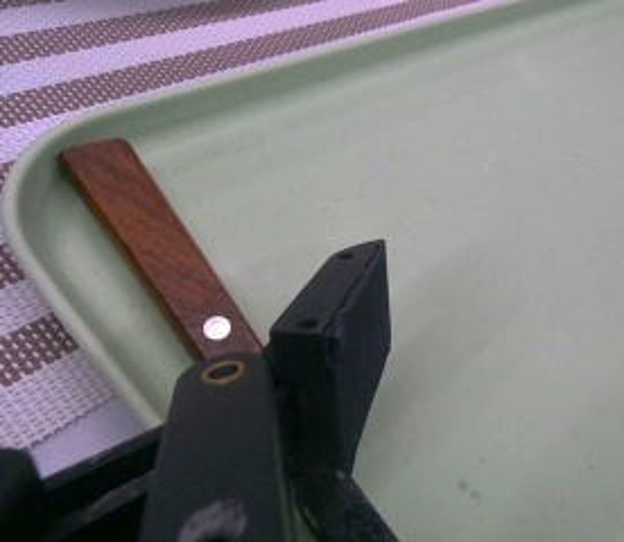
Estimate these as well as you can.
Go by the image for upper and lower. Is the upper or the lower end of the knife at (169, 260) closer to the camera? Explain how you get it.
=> Ends: upper (87, 141); lower (239, 363)
Axis, lower to upper (right, down, forward): x=-0.54, y=-0.75, z=0.38
Result: Lower.
